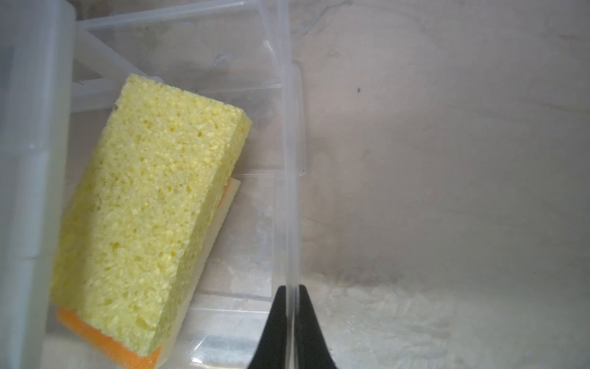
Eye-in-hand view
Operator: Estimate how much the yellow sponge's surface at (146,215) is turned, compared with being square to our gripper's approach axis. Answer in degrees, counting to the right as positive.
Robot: -9
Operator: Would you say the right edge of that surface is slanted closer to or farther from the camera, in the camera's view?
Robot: Closer to the camera.
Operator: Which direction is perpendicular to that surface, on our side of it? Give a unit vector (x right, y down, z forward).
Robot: (-0.11, -0.14, -0.98)
